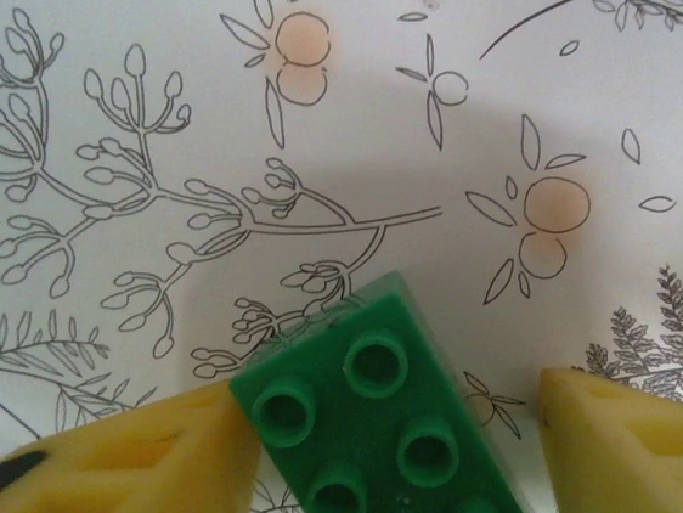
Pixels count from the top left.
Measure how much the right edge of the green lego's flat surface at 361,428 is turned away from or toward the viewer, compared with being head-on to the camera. 5° toward the viewer
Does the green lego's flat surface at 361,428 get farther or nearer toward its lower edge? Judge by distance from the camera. farther
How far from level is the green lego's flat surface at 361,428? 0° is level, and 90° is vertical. 1°
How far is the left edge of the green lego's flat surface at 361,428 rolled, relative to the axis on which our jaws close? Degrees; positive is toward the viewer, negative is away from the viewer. -1
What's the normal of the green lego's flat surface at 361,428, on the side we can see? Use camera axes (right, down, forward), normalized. (-0.13, 0.16, -0.98)
